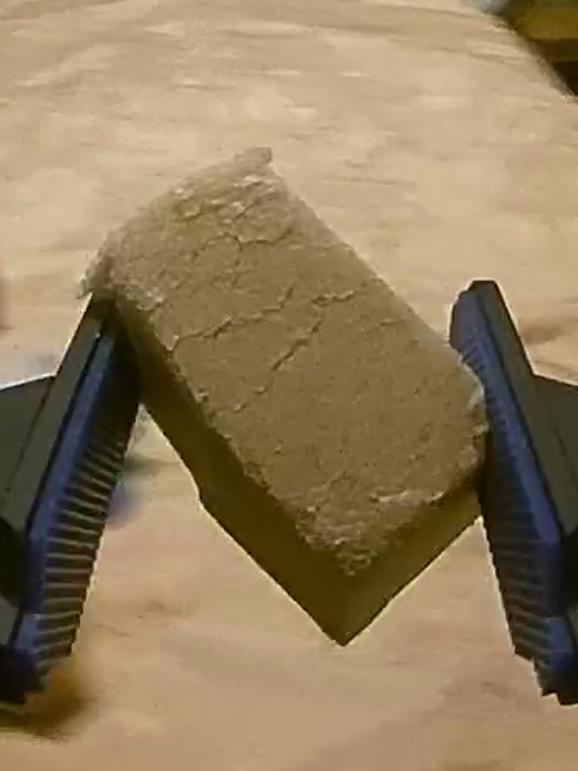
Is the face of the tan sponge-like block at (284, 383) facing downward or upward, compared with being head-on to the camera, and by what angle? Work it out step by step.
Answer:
Normal (right, down, forward): [0.00, -0.47, -0.88]
Result: 28° upward.
